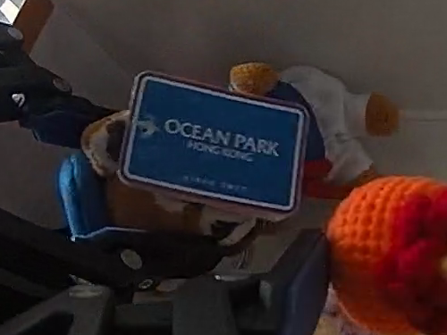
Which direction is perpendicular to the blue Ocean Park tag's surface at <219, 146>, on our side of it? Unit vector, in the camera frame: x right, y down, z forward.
(0.15, -0.20, -0.97)
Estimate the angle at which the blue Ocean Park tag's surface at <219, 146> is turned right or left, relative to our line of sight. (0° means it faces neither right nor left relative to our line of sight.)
right by 9°
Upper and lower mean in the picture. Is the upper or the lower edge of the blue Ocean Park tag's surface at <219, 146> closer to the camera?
the lower edge
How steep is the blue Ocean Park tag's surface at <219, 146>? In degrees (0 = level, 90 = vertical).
44°
